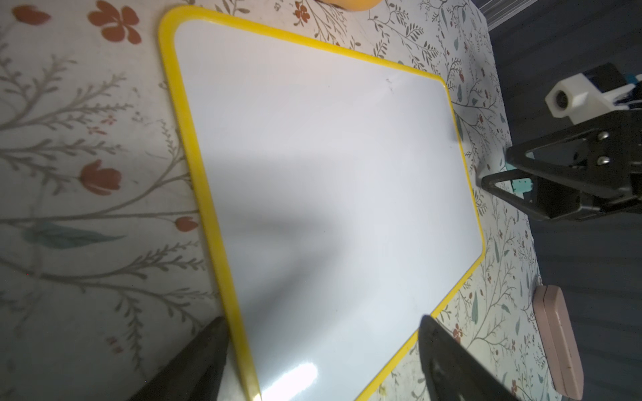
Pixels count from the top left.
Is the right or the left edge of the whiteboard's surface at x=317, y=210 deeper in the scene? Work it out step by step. Normal (right, down, forward): x=0.59, y=-0.14, z=-0.80
Result: Right.
